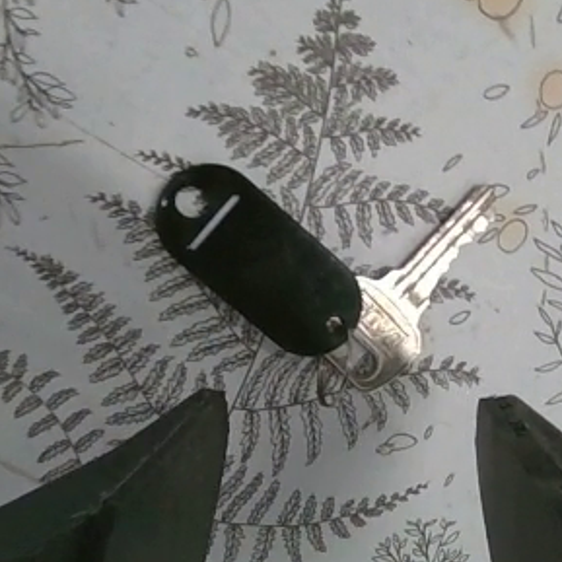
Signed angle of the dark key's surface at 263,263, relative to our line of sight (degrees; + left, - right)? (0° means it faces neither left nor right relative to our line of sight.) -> -4
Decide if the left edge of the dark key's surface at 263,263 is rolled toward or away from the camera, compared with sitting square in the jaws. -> Toward the camera.
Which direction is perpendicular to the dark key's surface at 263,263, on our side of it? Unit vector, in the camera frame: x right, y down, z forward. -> [0.10, 0.09, -0.99]
